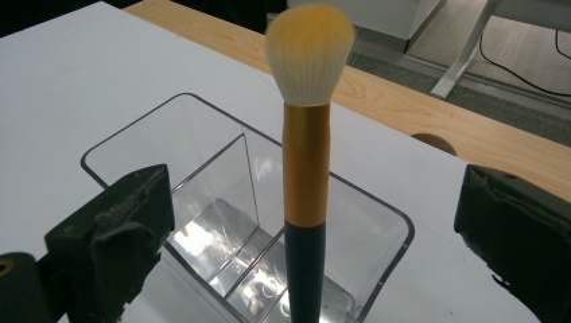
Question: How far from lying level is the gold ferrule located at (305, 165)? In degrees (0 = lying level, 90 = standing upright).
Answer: 61 degrees

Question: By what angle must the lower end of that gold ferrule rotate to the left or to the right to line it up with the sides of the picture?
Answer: 0 degrees

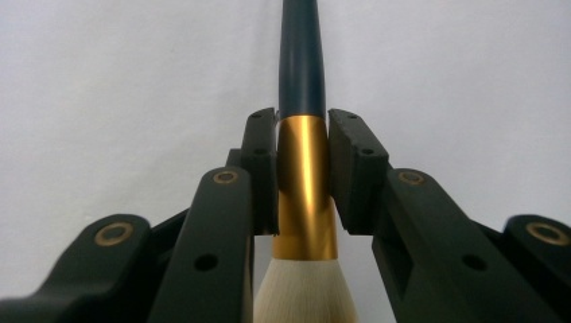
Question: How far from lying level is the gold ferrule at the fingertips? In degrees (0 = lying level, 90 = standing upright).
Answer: 7 degrees

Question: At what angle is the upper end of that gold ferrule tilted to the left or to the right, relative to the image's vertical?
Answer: 4 degrees left

